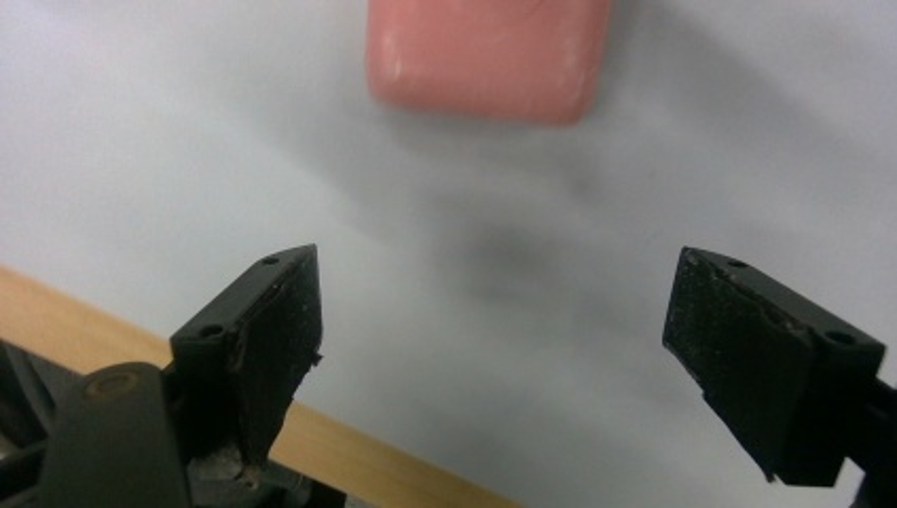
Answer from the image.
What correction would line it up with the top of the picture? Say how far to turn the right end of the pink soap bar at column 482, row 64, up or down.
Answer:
Turn it up by 3 degrees.
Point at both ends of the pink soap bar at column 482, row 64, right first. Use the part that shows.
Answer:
column 599, row 71 and column 367, row 58
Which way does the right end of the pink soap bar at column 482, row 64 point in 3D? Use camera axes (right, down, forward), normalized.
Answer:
(1.00, 0.06, -0.02)
